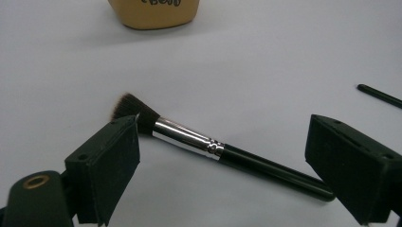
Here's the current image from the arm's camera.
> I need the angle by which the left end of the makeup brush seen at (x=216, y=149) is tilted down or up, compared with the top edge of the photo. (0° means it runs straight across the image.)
up by 22°
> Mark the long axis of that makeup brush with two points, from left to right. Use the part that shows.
(x=114, y=109) and (x=334, y=196)
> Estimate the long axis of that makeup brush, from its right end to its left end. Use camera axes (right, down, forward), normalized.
(-0.93, -0.36, 0.09)
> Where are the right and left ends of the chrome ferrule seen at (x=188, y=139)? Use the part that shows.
(x=222, y=152) and (x=154, y=125)
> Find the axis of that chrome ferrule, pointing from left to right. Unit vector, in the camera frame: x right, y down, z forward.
(0.93, 0.36, -0.11)
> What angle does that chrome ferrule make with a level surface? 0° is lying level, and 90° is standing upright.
0°
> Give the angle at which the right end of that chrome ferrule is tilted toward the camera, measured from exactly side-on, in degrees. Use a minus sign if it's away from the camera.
7
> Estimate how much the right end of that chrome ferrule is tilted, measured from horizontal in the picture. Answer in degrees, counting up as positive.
-22
